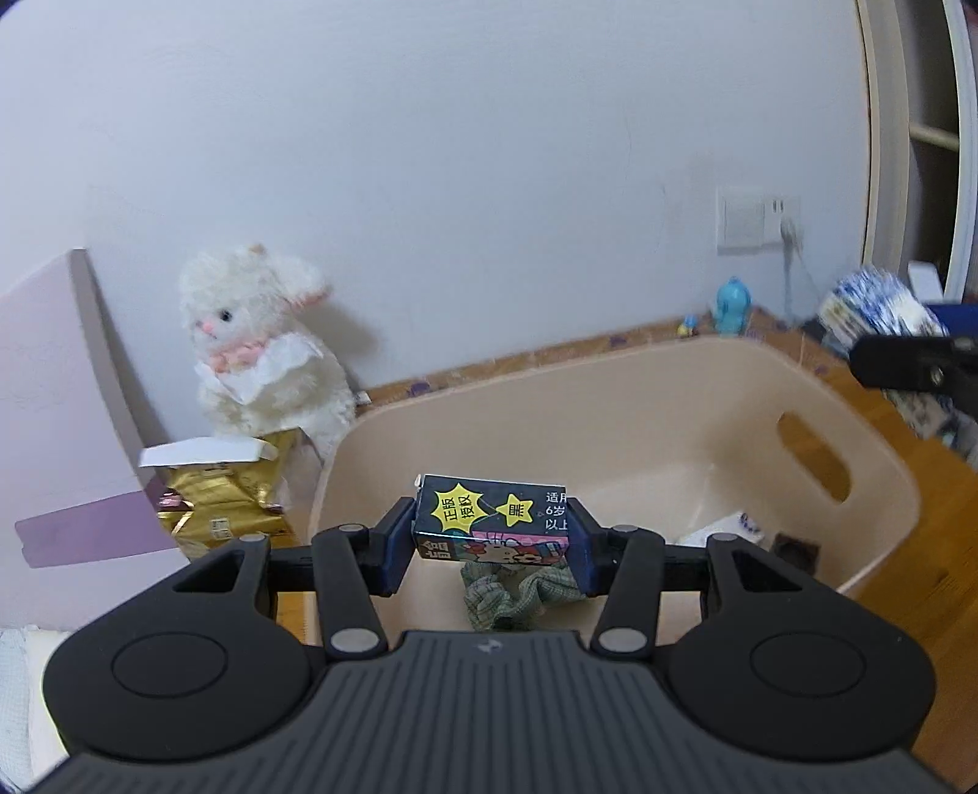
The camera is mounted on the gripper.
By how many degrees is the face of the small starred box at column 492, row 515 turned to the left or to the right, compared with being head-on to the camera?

to the right by 1 degree

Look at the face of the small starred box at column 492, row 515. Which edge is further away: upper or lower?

the upper edge

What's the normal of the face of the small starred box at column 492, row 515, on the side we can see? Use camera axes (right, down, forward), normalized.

[0.01, -0.73, -0.69]

